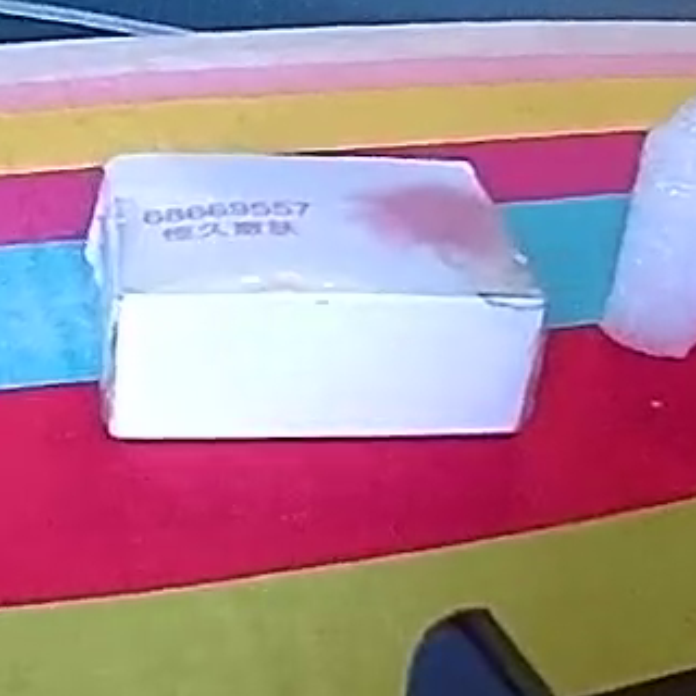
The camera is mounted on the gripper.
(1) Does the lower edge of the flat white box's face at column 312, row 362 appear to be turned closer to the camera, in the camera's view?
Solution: no
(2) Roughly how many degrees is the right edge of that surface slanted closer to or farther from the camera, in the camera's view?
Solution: farther by 9 degrees
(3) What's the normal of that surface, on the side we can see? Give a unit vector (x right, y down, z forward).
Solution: x=0.16, y=0.49, z=-0.86
